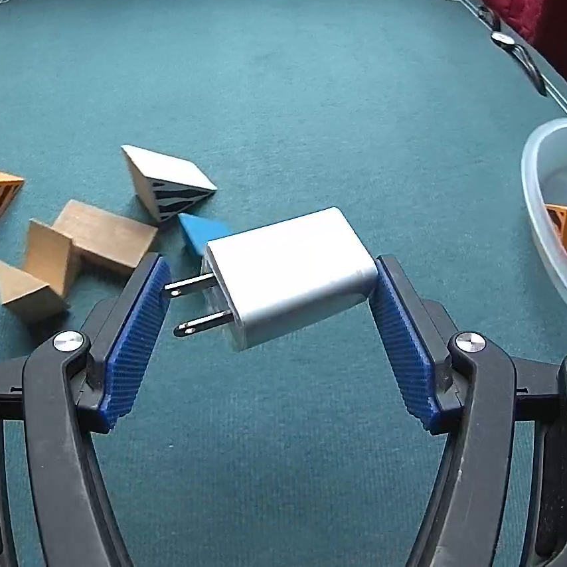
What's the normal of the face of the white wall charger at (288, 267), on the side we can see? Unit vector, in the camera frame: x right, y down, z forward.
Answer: [0.12, -0.43, -0.89]
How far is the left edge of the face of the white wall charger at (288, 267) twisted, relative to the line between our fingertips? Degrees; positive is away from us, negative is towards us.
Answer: -4
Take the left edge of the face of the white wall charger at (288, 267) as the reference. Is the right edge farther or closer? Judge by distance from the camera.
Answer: farther
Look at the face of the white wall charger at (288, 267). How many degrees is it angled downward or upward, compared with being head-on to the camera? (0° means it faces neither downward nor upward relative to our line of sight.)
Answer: 28° upward
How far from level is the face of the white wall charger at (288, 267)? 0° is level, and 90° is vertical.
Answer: 2°
